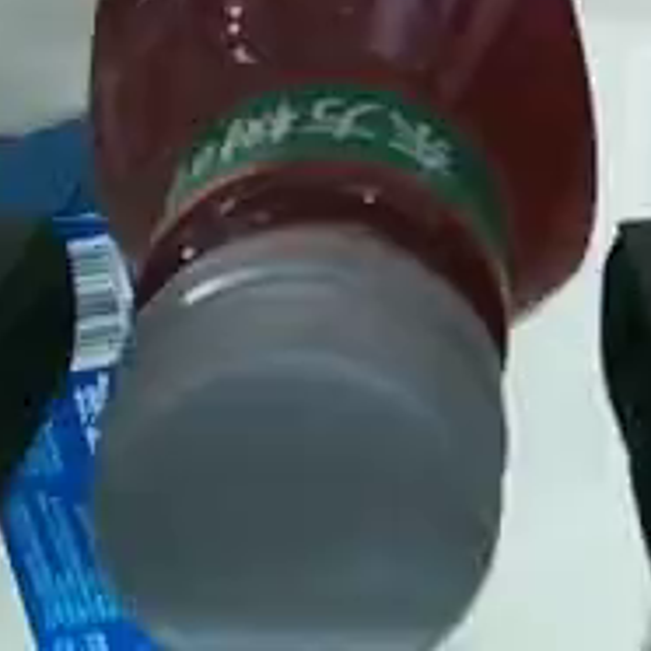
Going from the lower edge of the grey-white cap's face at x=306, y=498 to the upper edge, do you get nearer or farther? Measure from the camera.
Nearer
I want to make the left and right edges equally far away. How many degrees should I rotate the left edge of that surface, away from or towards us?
Turn it 7° towards us
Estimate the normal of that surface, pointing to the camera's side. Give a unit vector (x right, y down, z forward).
x=-0.09, y=0.50, z=-0.86
